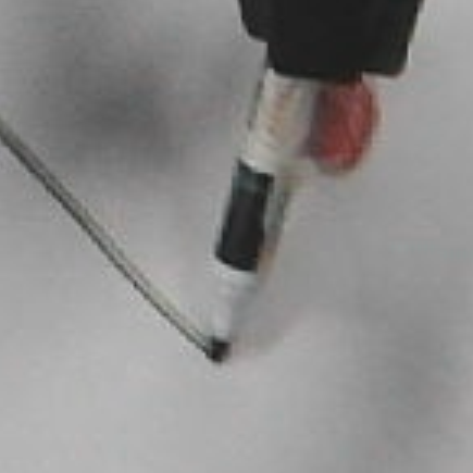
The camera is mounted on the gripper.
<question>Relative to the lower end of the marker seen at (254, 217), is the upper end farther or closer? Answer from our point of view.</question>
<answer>closer</answer>
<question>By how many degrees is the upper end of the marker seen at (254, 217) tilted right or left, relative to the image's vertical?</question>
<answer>right by 16 degrees</answer>
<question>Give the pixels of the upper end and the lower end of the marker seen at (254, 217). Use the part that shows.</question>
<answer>(293, 75) and (214, 360)</answer>
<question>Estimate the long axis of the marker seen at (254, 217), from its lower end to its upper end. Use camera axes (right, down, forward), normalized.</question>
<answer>[0.23, -0.86, -0.45]</answer>
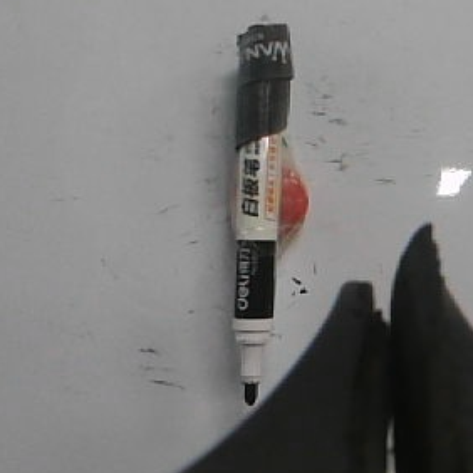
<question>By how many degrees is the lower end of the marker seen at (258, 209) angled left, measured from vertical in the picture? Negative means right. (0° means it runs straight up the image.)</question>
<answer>3</answer>
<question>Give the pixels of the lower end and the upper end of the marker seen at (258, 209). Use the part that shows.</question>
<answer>(249, 403) and (266, 23)</answer>
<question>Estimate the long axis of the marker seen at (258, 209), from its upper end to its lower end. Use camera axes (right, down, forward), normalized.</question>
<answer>[-0.04, 1.00, 0.02]</answer>
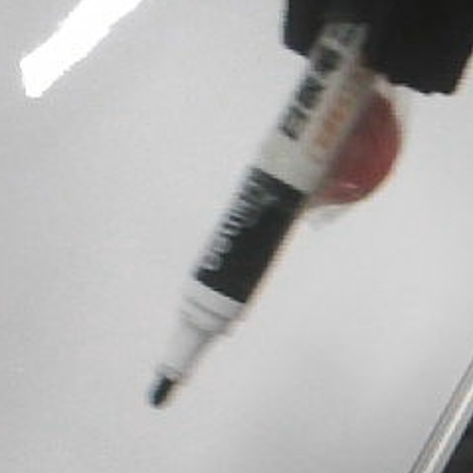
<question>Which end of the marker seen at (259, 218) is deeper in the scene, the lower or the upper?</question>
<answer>the lower end</answer>
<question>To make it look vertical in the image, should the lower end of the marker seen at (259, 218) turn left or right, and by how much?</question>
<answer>turn it right by 31 degrees</answer>
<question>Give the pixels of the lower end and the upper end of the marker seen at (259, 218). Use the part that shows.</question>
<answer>(149, 402) and (369, 30)</answer>
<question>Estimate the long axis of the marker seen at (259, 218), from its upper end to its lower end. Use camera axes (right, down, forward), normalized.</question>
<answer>[-0.48, 0.83, 0.29]</answer>
